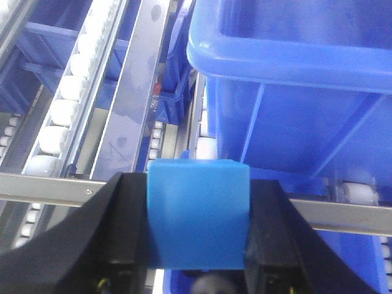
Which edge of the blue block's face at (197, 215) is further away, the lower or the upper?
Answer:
lower
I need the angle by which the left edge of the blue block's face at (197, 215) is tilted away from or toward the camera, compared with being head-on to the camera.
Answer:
3° toward
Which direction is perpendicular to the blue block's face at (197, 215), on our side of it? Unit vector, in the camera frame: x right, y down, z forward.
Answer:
(0.05, 0.11, -0.99)
